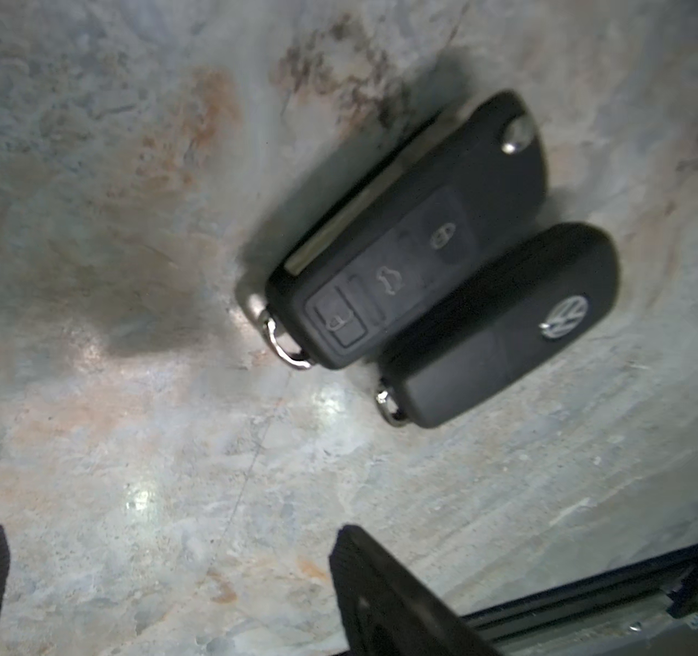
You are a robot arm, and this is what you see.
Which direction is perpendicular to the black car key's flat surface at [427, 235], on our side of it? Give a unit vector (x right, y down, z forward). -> (0.50, 0.44, -0.74)
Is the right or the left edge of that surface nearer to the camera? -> The left edge
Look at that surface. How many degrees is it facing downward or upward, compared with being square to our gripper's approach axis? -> 0 deg
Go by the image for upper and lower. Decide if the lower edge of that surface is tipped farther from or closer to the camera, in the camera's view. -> Farther from the camera
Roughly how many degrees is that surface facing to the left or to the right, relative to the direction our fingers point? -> To the right by 7 deg
